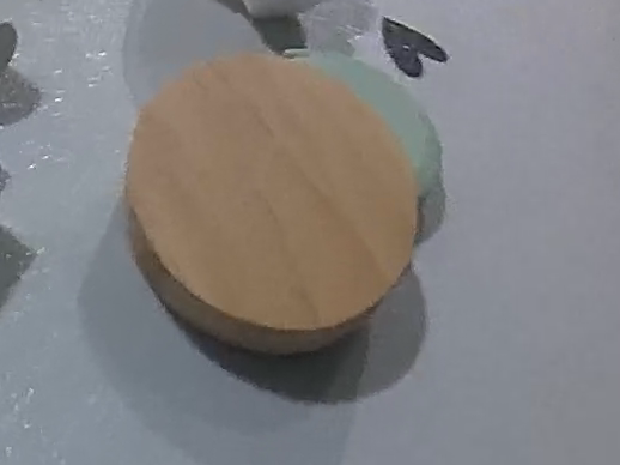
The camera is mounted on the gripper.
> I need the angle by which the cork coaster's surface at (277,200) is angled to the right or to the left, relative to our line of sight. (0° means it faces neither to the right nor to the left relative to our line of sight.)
14 degrees right
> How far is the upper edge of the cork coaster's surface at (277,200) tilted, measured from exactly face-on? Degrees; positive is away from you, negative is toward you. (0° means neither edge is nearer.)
28
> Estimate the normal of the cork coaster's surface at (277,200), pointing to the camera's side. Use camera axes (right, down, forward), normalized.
(0.25, -0.43, -0.87)
